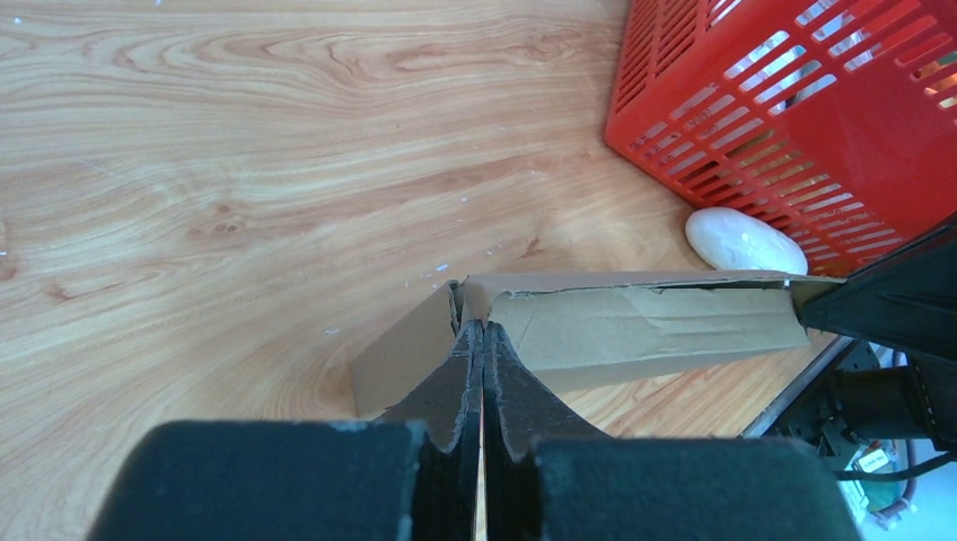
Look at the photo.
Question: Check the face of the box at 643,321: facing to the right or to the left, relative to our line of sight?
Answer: Right.

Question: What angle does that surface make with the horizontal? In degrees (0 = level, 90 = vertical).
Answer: 3°.

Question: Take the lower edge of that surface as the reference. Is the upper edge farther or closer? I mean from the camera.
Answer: Farther.

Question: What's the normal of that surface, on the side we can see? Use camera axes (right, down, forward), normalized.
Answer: (0.48, -0.26, -0.84)

